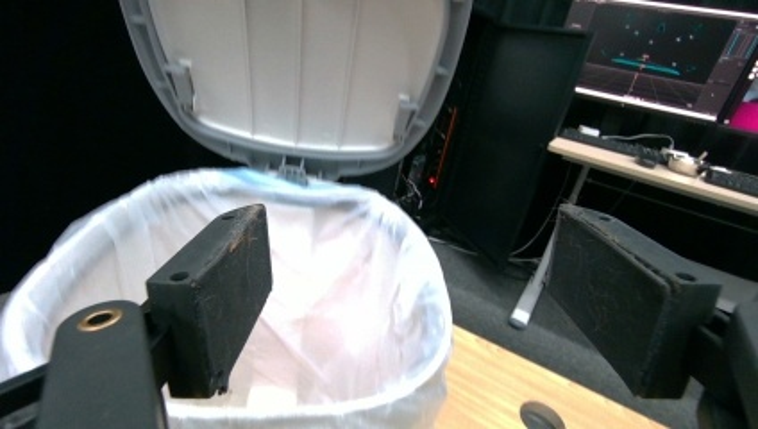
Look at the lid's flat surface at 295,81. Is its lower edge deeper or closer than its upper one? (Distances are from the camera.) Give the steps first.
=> Normal (right, down, forward): [0.00, 0.74, -0.68]
Result: Deeper
